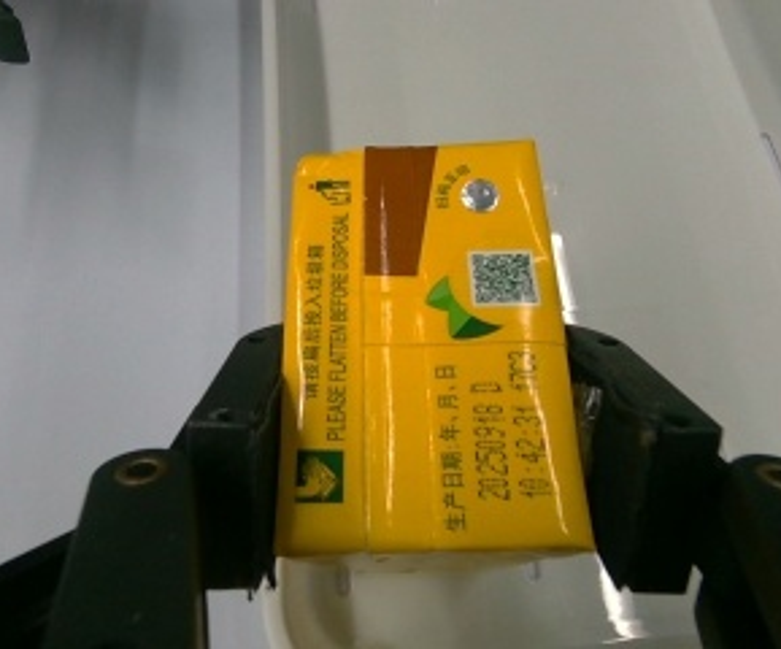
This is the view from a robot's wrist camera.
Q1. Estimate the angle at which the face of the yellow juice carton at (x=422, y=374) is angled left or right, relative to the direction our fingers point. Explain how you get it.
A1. Normal (right, down, forward): [-0.01, -0.35, -0.94]
Fingers: [-0.04, -0.31, 0.95]
Result: left by 4°

